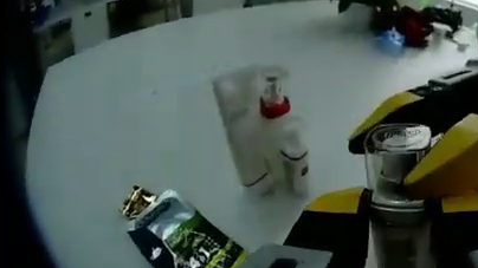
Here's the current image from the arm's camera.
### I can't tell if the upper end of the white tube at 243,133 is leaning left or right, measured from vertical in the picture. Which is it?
left

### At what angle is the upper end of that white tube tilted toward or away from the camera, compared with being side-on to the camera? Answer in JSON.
{"direction": "toward", "degrees": 40}

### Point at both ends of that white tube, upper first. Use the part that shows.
234,70 and 259,195

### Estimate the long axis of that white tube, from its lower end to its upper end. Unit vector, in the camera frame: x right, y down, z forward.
(-0.16, -0.77, -0.61)

